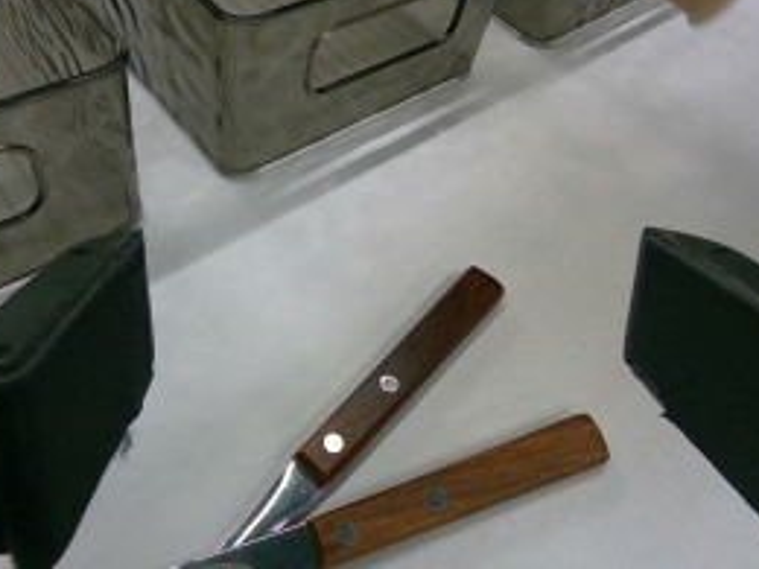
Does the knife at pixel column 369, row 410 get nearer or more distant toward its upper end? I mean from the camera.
More distant

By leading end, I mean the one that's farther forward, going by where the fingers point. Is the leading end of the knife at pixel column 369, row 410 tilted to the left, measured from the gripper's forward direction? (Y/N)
N

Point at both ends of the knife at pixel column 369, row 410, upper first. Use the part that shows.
column 490, row 275 and column 234, row 559

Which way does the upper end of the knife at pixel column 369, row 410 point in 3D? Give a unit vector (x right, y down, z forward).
(0.63, -0.61, 0.47)

